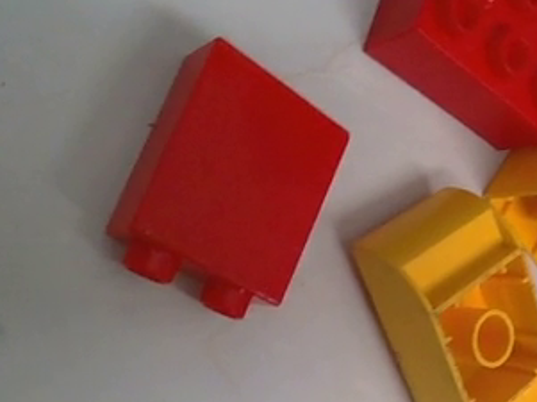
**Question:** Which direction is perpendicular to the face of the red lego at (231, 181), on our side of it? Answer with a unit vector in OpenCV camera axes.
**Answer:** x=0.45, y=-0.08, z=-0.89

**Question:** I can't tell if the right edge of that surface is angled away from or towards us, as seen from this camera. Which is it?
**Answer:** away

